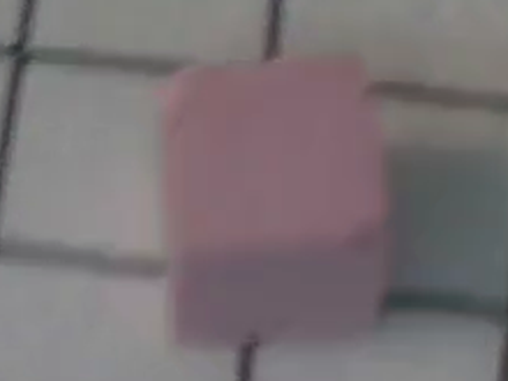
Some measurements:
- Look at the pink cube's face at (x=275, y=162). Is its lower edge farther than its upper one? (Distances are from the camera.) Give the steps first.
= Normal (right, down, forward): (0.03, -0.44, -0.90)
Result: no
